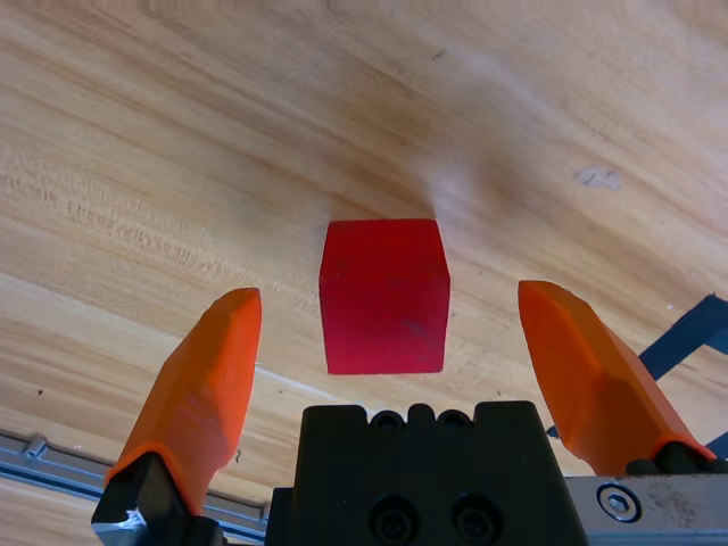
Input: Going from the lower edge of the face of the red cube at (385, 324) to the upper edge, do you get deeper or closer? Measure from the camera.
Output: Closer.
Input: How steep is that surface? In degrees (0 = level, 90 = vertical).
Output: 0 degrees.
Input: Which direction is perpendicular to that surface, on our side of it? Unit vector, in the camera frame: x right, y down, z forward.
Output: x=-0.01, y=0.55, z=-0.84
